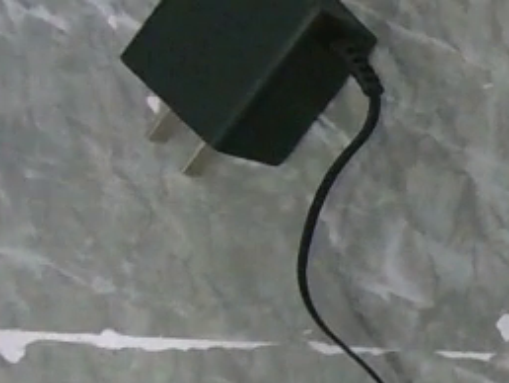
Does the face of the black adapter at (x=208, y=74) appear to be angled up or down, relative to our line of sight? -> up
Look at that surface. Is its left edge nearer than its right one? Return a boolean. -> false
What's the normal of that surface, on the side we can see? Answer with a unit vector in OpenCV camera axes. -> (-0.61, -0.08, -0.79)
